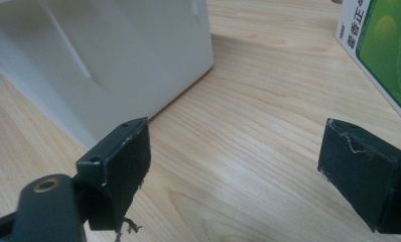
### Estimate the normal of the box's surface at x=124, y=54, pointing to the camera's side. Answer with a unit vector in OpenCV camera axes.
x=0.80, y=0.35, z=-0.49

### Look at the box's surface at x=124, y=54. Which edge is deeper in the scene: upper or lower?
lower

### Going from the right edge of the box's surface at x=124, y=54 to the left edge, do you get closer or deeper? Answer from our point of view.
closer

